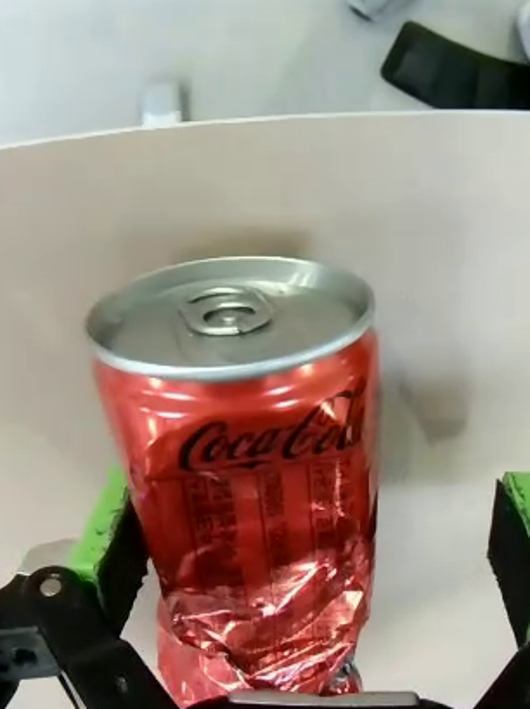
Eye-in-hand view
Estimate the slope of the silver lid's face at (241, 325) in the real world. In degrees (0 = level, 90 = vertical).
85 degrees.
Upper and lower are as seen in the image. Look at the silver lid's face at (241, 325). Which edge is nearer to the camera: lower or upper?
Lower.
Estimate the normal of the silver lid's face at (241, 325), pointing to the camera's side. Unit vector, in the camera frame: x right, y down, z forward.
[-0.04, -0.86, -0.51]
